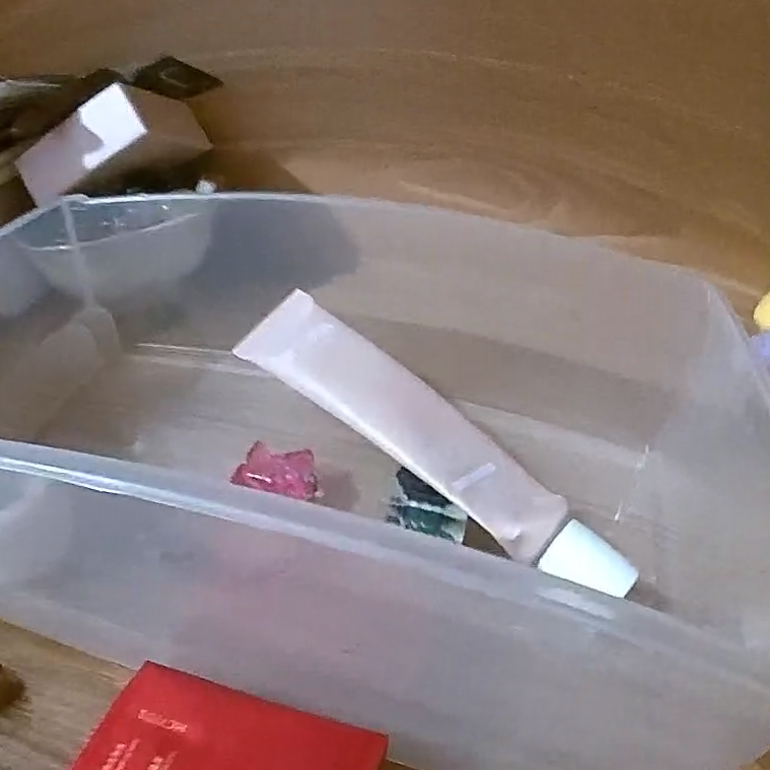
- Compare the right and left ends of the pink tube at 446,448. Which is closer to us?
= right
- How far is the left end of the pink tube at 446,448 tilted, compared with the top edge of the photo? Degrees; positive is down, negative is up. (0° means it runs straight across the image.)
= -39
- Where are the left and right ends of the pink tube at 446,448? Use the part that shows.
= 257,312 and 618,605
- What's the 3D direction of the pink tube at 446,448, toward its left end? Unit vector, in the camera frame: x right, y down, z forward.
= [-0.70, -0.51, 0.51]
